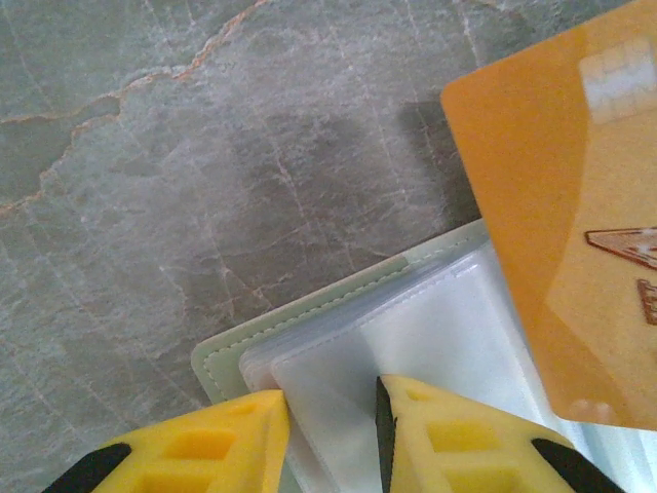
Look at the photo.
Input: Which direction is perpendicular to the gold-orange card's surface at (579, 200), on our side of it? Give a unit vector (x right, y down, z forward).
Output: (-0.61, 0.42, -0.68)
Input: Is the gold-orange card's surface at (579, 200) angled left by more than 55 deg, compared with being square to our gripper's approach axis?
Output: no
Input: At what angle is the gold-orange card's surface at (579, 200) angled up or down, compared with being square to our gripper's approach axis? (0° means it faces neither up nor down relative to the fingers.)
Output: down by 5 deg
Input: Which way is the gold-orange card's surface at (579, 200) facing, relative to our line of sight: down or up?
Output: down
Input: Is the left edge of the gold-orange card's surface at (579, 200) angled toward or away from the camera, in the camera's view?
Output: away from the camera
